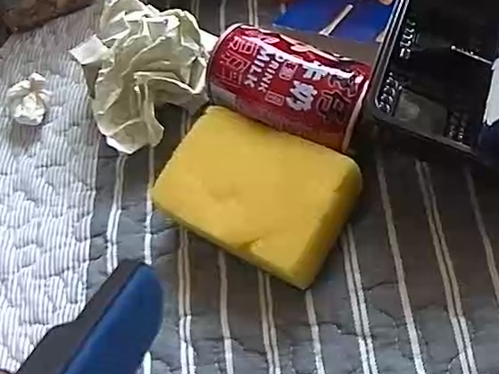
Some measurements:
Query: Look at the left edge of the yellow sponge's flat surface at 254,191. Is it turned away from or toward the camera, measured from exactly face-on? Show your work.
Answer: Normal (right, down, forward): x=-0.29, y=-0.41, z=-0.86
Result: Away.
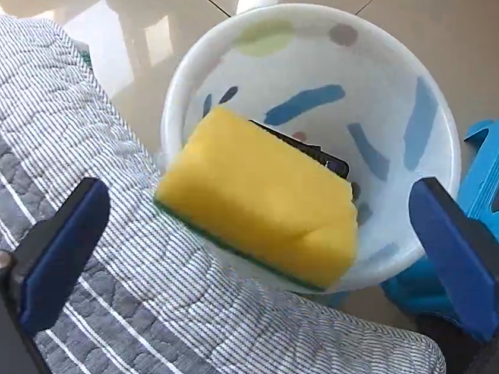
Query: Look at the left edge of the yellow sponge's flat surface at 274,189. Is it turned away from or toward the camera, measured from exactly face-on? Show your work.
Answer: Normal (right, down, forward): x=0.39, y=-0.58, z=-0.71
Result: Toward.
